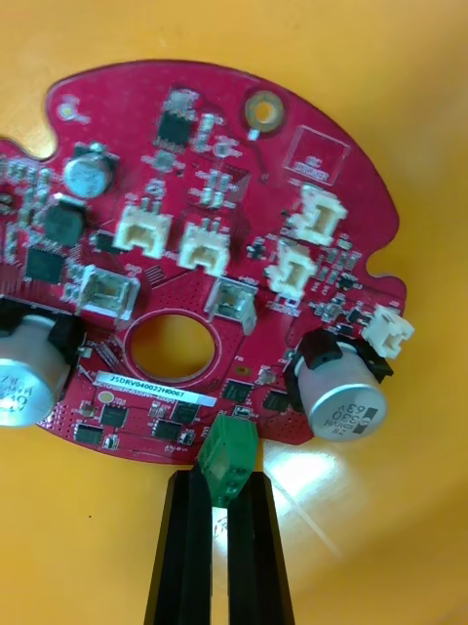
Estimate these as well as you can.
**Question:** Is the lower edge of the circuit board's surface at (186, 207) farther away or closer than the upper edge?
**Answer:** farther away

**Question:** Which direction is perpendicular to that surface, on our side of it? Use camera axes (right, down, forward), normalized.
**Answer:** (0.06, 0.42, -0.91)

